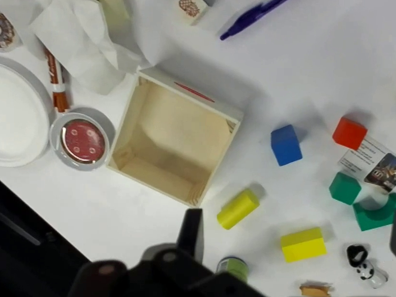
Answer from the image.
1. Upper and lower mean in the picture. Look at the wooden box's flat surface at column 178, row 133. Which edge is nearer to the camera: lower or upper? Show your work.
Normal (right, down, forward): x=-0.21, y=0.30, z=-0.93
Result: upper
